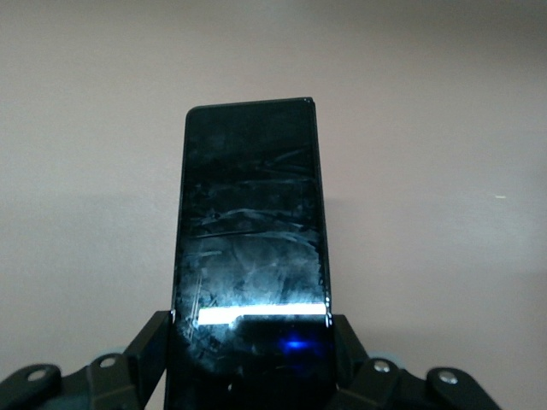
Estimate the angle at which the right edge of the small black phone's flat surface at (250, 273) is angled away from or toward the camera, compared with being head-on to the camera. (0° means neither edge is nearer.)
Toward by 9 degrees
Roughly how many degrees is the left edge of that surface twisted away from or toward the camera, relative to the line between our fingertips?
Away by 5 degrees
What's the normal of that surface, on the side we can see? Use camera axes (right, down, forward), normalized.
(-0.09, -0.32, -0.94)
